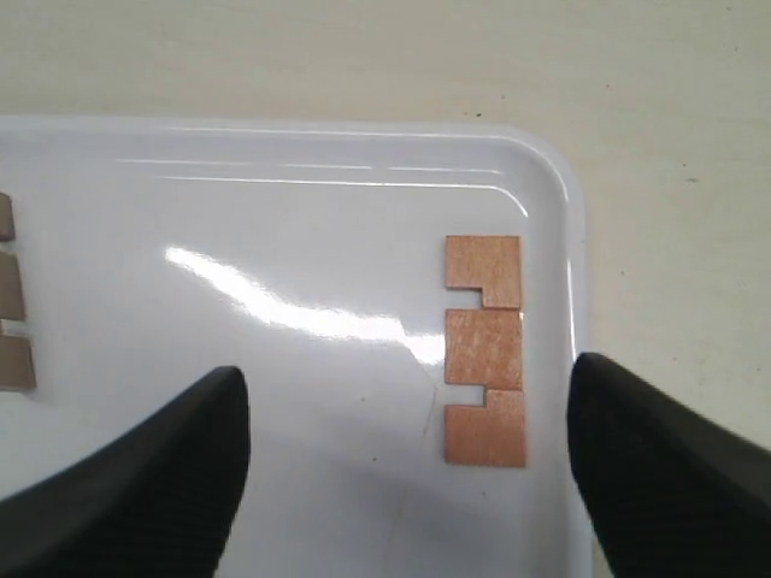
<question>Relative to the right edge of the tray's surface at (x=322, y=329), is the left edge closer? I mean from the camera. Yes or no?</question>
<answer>No</answer>
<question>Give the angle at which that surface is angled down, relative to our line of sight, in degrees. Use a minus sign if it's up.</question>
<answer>-5</answer>
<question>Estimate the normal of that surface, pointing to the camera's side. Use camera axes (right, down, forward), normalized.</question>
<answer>x=-0.09, y=-0.16, z=-0.98</answer>
